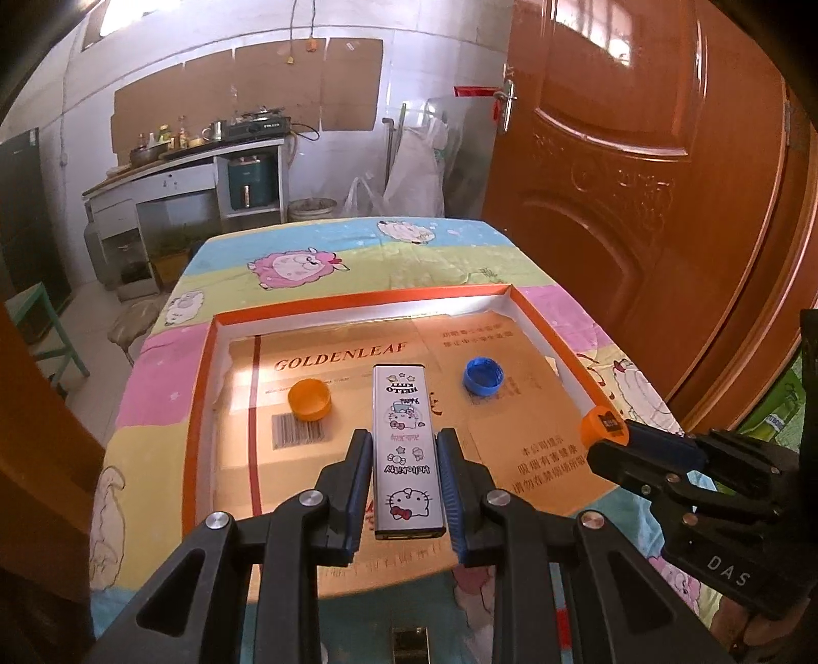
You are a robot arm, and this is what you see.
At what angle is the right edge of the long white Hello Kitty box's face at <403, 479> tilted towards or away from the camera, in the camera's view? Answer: Away from the camera by 4 degrees
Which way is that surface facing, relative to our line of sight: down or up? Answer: Up
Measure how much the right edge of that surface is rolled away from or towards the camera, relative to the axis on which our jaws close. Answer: Away from the camera by 4 degrees
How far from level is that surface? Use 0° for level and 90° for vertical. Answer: 11 degrees
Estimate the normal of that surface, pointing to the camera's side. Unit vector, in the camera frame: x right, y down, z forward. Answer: [0.08, -0.65, -0.76]
